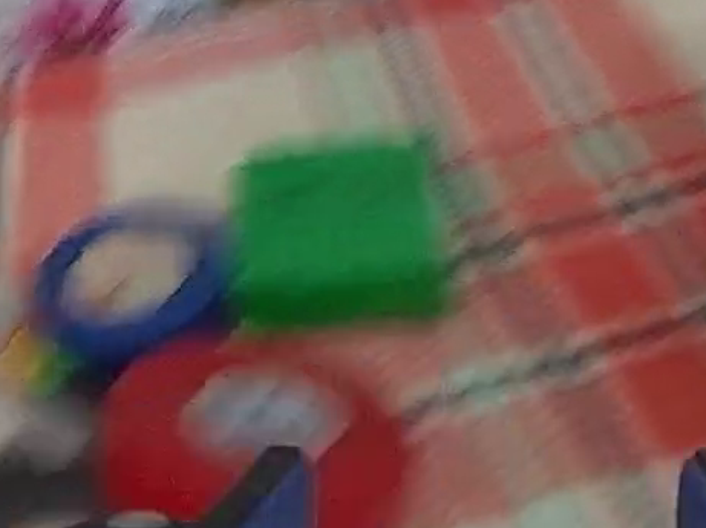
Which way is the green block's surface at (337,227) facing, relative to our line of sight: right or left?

left

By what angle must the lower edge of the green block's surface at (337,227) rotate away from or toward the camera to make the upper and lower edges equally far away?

turn it away from the camera by 48°

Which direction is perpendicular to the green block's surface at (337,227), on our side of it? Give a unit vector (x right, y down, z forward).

x=-0.09, y=-0.72, z=-0.69

